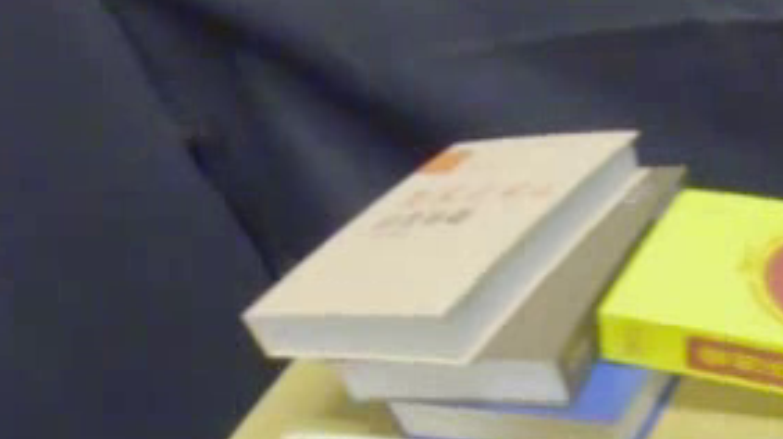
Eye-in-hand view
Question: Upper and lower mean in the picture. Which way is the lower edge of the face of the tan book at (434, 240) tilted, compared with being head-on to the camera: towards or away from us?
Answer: towards

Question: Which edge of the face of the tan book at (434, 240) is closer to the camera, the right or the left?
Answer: right

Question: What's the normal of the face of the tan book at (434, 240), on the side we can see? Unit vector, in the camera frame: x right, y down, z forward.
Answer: [-0.36, -0.87, -0.35]

